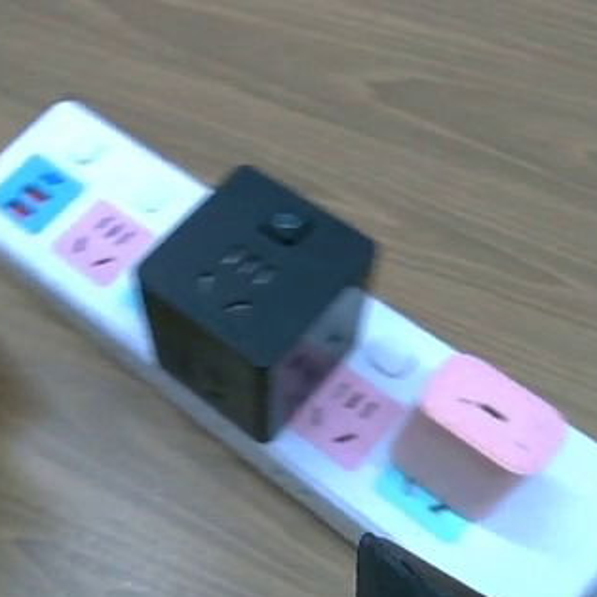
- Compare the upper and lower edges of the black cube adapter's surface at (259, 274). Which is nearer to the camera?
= The lower edge.
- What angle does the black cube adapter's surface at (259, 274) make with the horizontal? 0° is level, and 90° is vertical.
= 1 degree.
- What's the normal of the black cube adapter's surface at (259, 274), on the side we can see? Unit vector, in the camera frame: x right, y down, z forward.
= (0.04, -0.54, -0.84)
